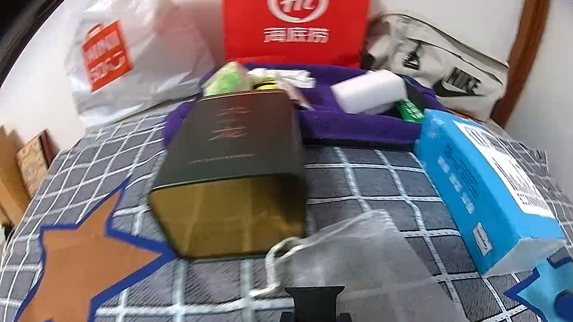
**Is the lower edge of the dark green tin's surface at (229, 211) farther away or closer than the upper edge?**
farther away

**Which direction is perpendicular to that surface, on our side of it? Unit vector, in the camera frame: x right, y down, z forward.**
x=0.06, y=0.58, z=-0.81

